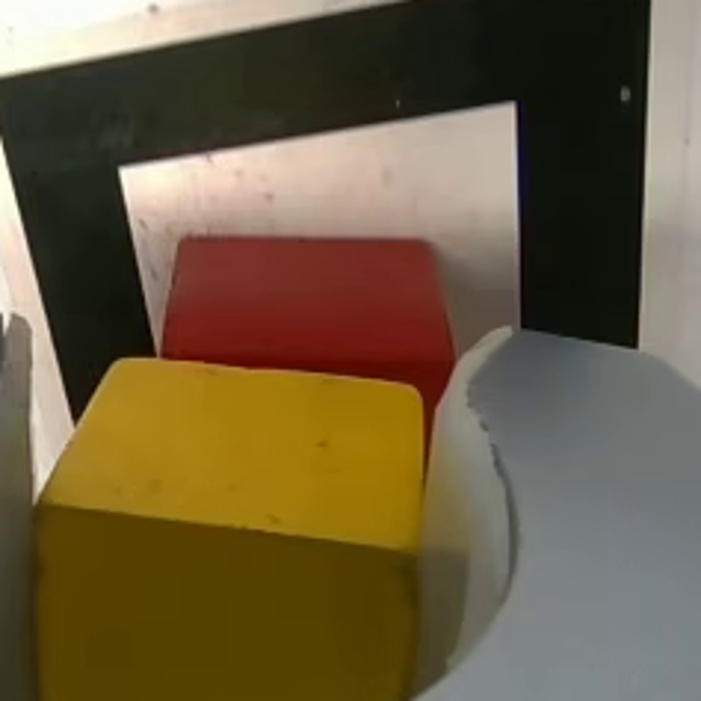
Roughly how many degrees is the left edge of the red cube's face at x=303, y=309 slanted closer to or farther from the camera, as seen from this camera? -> closer to the camera by 5°
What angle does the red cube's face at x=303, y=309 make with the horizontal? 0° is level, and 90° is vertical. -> 86°
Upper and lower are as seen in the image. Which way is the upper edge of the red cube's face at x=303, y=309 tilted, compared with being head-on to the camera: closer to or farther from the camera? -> farther from the camera
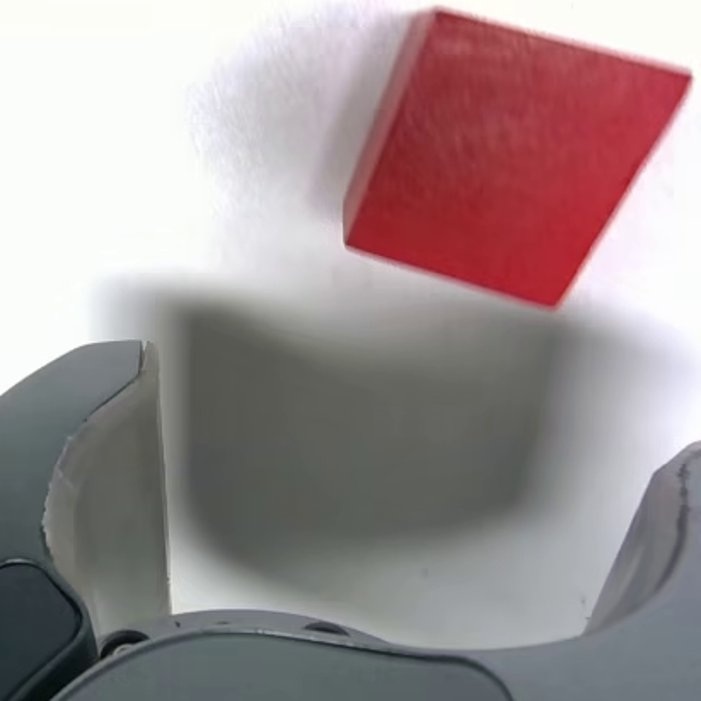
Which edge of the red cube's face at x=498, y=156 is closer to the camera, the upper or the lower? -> the upper edge
